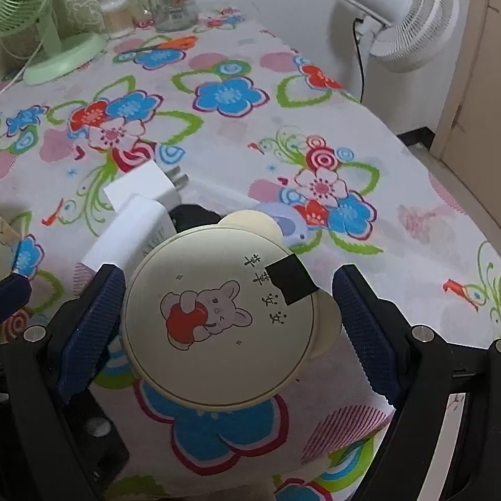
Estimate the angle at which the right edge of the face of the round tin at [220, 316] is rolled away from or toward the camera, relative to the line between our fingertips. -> Toward the camera by 5 degrees
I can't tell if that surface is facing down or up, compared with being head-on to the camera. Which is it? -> Up
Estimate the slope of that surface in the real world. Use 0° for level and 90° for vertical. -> 6 degrees
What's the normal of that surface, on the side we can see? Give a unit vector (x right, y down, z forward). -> [-0.02, -0.42, -0.91]
